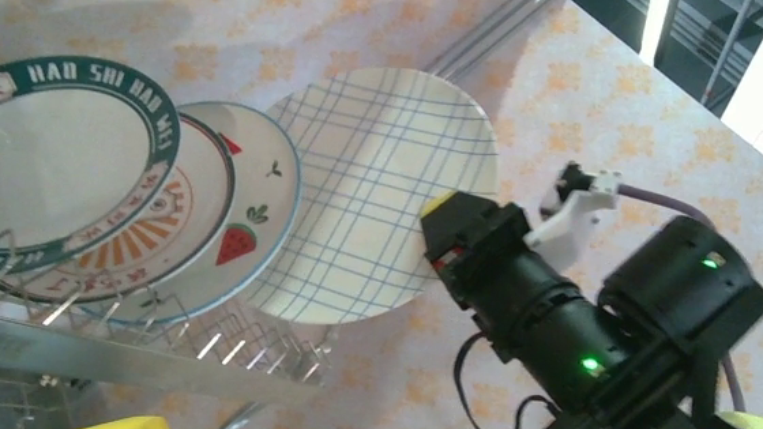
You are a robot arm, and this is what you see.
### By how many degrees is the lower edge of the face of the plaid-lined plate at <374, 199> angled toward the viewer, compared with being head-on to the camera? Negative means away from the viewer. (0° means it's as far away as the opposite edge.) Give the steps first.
Normal (right, down, forward): (-0.30, -0.48, -0.82)
Result: 32

